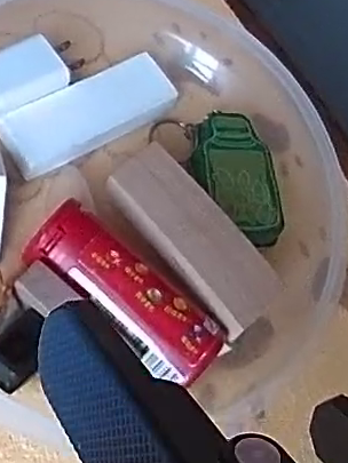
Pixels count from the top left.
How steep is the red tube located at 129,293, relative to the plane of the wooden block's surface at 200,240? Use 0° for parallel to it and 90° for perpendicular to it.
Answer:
7 degrees
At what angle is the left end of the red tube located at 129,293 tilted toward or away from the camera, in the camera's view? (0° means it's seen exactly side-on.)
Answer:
1 degree toward
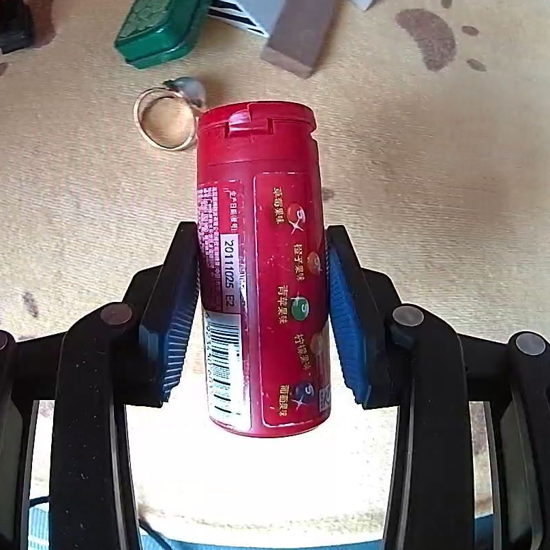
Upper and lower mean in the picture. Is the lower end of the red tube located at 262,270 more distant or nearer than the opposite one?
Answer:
more distant
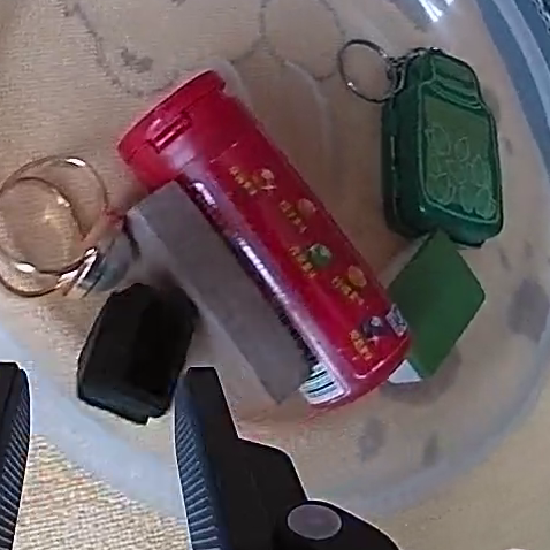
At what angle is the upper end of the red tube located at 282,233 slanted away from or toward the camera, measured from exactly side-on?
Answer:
5 degrees toward
